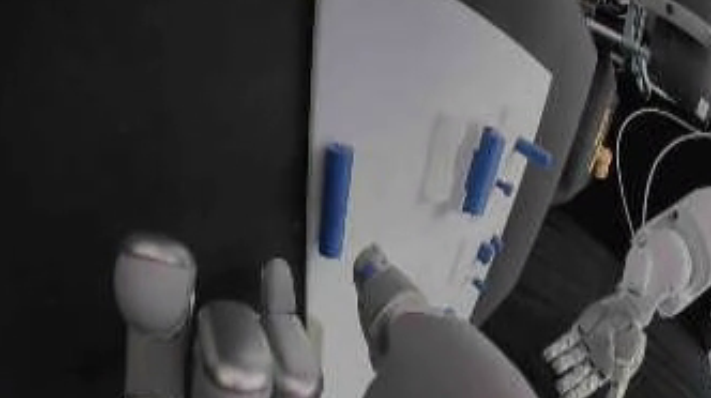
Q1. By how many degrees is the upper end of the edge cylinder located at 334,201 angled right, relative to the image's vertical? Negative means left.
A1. 4

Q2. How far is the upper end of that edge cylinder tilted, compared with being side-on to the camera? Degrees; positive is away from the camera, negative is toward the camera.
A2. -21

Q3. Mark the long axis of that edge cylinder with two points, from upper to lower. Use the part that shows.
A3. 338,143 and 330,258

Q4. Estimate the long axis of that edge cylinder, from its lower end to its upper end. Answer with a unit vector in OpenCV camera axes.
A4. [0.11, -0.93, -0.34]

